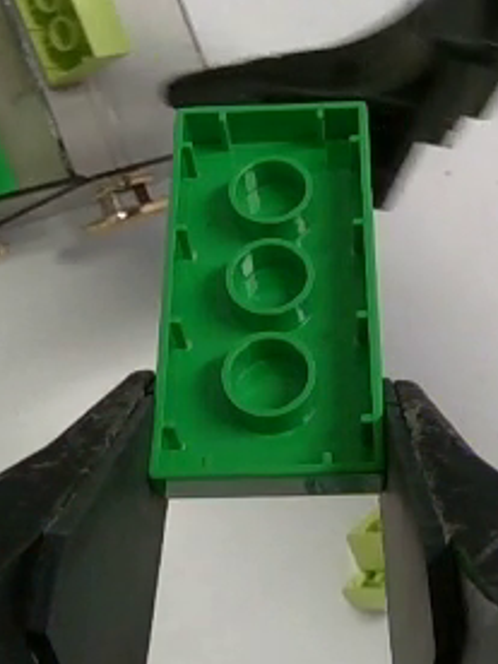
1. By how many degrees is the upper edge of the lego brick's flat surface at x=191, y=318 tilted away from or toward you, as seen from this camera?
30° away
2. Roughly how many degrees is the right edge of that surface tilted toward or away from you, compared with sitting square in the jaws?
0°
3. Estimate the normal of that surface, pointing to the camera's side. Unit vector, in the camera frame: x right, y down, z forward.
x=-0.07, y=-0.48, z=-0.87
